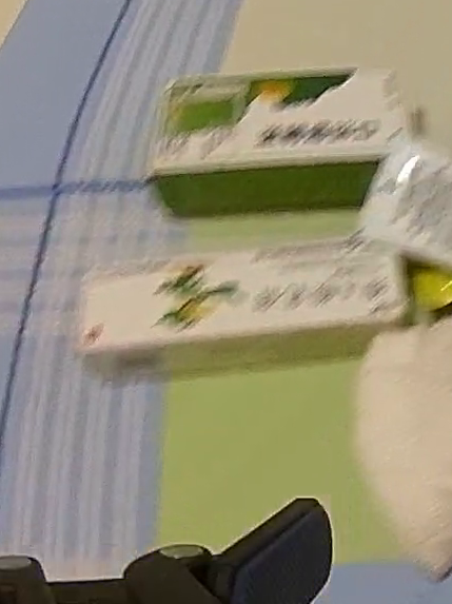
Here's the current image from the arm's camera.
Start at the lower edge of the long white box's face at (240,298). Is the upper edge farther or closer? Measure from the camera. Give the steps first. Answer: Normal (right, down, forward): [-0.19, -0.51, -0.84]
Result: farther
